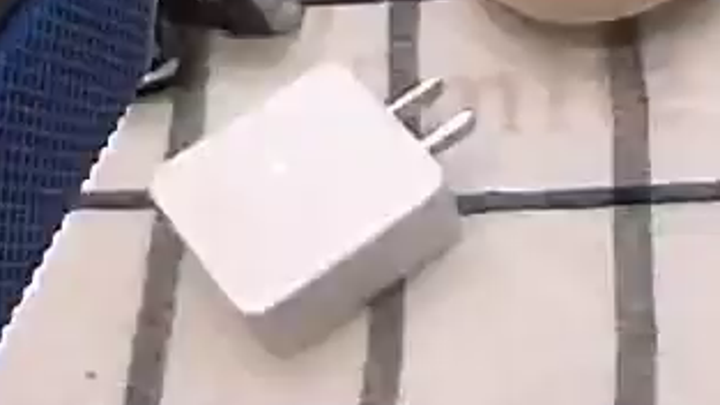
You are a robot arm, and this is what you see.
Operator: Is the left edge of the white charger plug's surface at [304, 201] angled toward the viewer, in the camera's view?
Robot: No.
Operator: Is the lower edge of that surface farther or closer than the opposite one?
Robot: Closer.
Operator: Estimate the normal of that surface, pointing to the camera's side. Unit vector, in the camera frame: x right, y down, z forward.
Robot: x=-0.21, y=-0.46, z=-0.86
